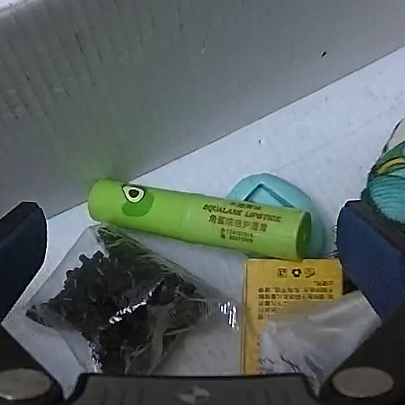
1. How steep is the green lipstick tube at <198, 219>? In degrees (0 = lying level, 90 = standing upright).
16 degrees.
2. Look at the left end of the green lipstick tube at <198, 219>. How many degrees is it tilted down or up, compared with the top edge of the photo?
Up by 11 degrees.
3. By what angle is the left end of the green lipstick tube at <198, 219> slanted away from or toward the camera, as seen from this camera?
Away by 23 degrees.
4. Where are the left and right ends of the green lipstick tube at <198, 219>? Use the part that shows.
<88, 197> and <308, 238>
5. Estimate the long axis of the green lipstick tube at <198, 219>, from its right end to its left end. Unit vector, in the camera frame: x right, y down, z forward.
(-0.91, -0.16, 0.38)
